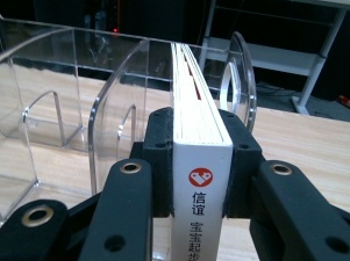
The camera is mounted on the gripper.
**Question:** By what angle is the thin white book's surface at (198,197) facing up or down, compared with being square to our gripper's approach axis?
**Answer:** 6° down

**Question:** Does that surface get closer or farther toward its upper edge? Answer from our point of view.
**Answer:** closer

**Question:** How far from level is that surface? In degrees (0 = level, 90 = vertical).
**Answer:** 80°

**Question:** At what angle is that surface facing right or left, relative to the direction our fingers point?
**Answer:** 2° right

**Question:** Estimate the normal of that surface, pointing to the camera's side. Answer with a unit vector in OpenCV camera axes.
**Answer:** (0.05, 0.44, -0.90)

